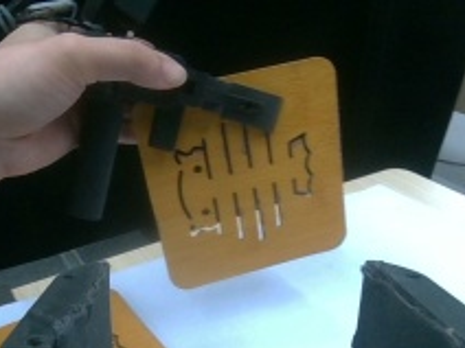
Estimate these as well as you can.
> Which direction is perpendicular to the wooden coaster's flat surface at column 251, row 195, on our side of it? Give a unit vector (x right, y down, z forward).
[0.25, 0.23, -0.94]
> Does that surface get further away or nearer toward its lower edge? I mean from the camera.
Further away.
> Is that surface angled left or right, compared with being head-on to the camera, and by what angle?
17° right.
